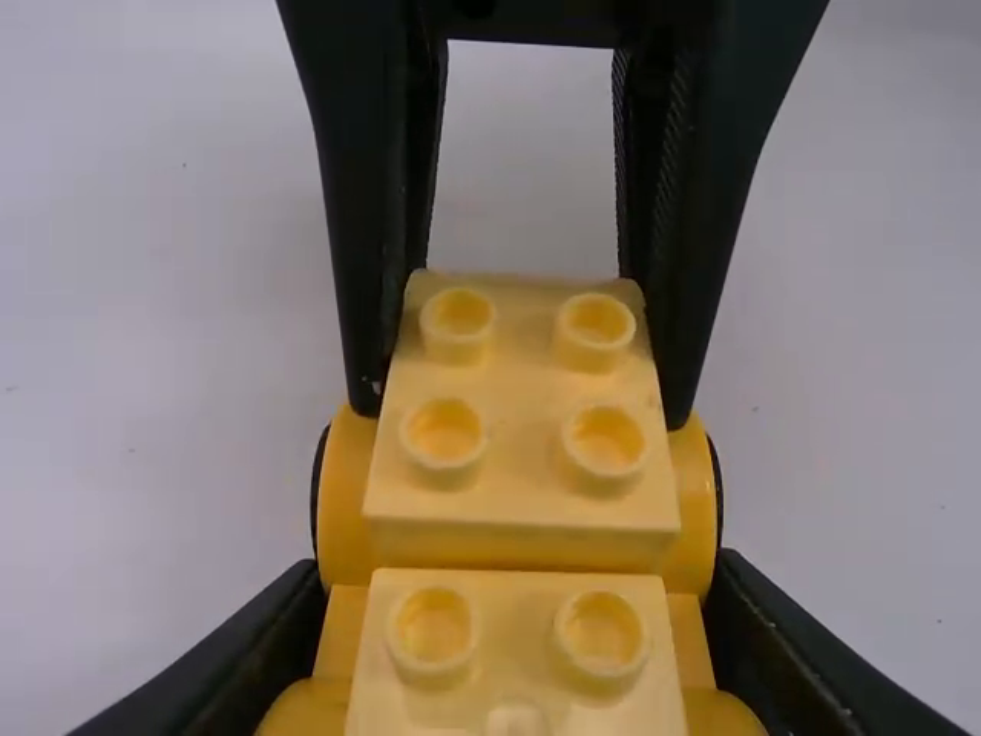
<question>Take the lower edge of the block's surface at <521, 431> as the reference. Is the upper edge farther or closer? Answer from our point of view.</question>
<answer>farther</answer>
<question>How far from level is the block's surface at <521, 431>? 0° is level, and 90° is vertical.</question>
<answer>4°</answer>
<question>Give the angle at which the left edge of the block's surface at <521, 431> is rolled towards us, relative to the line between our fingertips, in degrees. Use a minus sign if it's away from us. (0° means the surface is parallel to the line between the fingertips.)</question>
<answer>3</answer>
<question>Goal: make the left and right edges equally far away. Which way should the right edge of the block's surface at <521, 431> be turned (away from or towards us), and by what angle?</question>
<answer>turn it 4° towards us</answer>
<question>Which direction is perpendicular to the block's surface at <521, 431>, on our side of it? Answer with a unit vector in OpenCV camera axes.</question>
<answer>(0.02, -0.60, -0.80)</answer>
